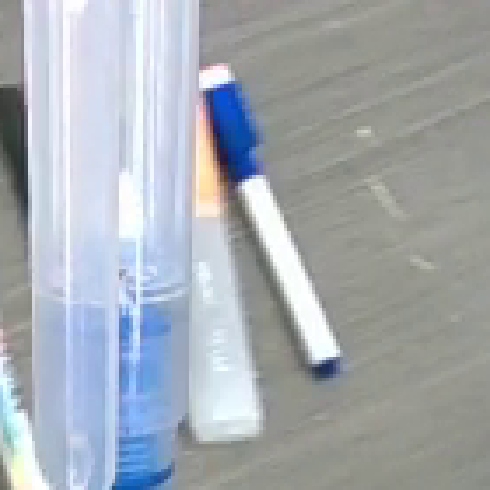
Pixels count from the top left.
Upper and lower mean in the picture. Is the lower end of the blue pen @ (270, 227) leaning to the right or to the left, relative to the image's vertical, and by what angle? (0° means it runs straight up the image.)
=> 22 degrees to the right
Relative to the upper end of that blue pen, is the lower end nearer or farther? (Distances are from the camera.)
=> nearer
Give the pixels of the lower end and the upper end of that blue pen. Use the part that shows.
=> (330, 377) and (207, 70)
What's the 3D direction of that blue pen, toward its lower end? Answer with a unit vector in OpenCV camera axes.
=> (0.37, 0.89, -0.24)
